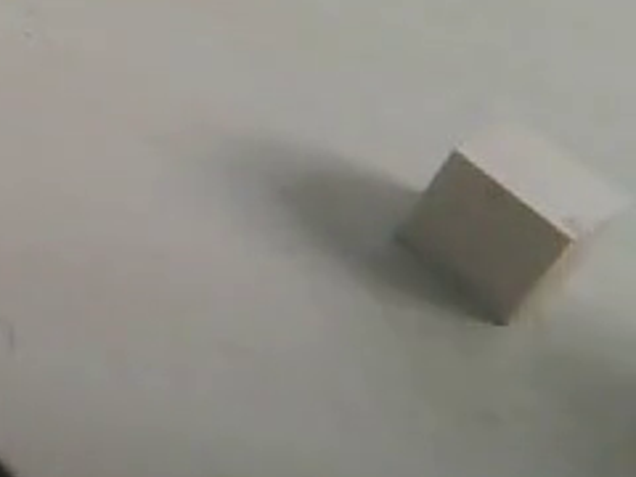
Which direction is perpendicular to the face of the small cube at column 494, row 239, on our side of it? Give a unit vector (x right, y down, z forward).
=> [-0.54, 0.28, -0.79]
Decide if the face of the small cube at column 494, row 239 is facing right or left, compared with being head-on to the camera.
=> Left.
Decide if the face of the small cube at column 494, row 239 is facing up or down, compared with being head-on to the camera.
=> Down.
